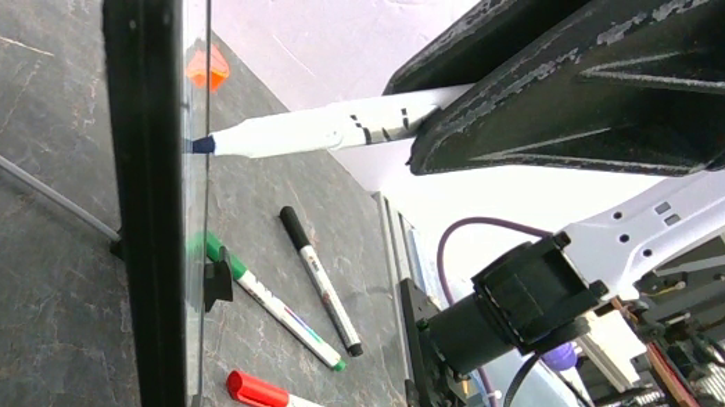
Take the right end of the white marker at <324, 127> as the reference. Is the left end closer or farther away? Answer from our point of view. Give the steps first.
Ends: left <192, 152>; right <472, 100>
Axis, right to left (right, down, forward): x=-0.84, y=0.17, z=-0.52
Result: Closer
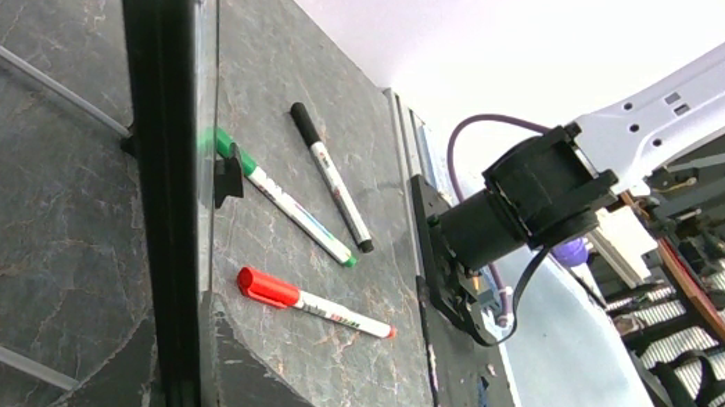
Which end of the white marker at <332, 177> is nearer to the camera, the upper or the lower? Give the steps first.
Ends: upper <294, 104>; lower <369, 250>
Axis, lower to upper (right, down, forward): x=-0.43, y=-0.84, z=0.34
Result: Lower
